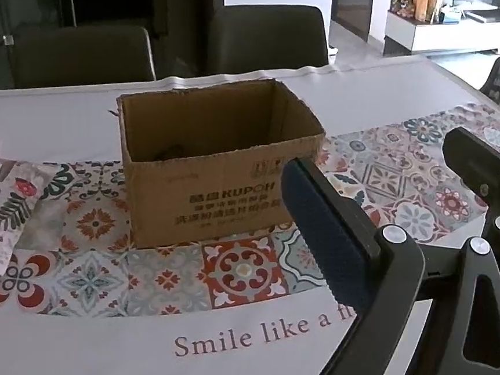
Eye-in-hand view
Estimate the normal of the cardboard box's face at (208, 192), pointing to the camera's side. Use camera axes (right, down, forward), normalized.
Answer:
[0.32, 0.69, -0.65]
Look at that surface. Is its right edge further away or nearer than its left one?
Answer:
Further away.
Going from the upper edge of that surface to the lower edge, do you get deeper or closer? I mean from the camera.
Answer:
Deeper.
